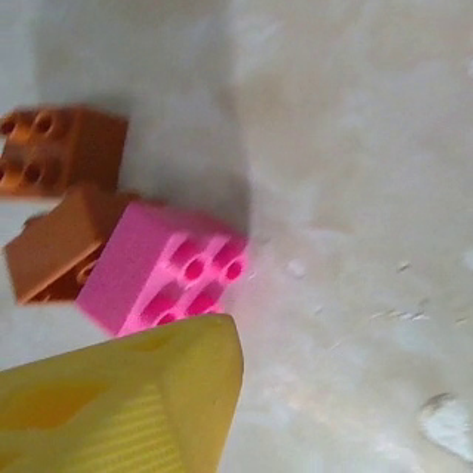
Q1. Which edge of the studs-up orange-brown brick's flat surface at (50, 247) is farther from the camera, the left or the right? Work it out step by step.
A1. Normal (right, down, forward): x=-0.64, y=-0.09, z=-0.76
Result: the left edge

